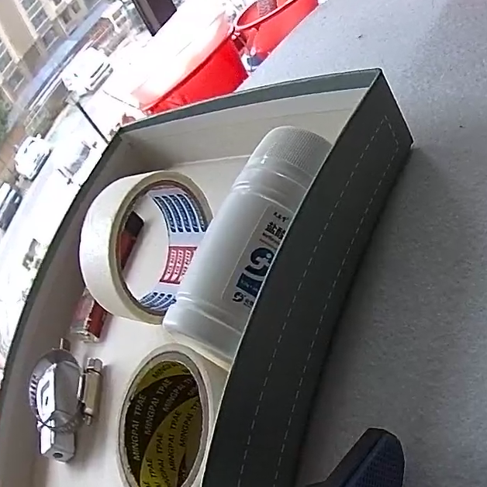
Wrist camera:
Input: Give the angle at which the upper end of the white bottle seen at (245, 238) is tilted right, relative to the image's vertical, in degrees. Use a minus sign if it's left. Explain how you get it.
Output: Ends: upper (308, 127); lower (197, 355)
Result: 26
